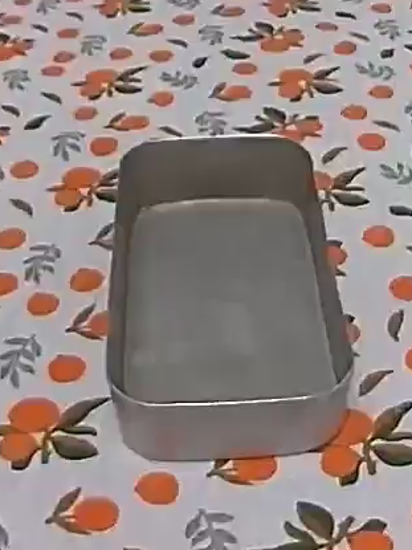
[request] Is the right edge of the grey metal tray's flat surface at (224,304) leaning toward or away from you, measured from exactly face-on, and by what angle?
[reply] toward by 2 degrees
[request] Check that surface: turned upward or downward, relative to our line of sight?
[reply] up
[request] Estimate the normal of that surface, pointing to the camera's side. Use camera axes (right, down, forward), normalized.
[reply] x=-0.04, y=-0.68, z=-0.73
